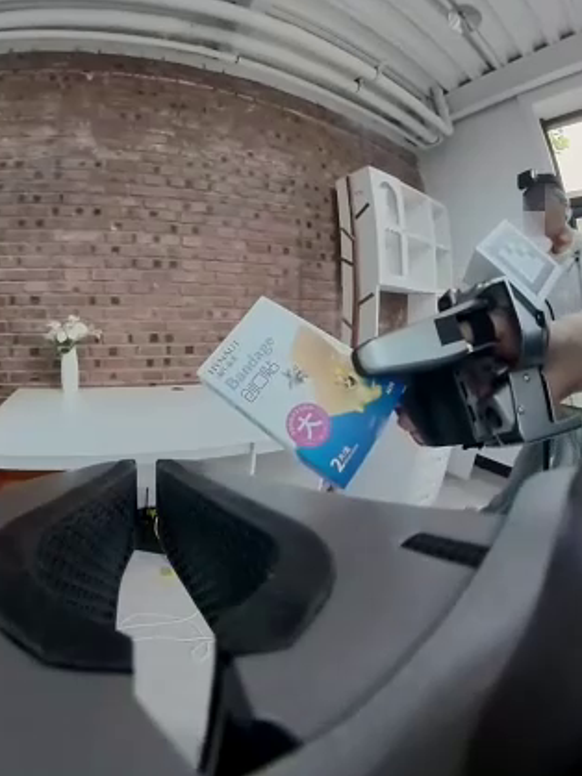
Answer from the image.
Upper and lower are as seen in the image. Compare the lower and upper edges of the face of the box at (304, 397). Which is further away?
the upper edge
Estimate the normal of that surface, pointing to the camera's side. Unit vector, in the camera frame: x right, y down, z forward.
x=0.15, y=-0.20, z=-0.97
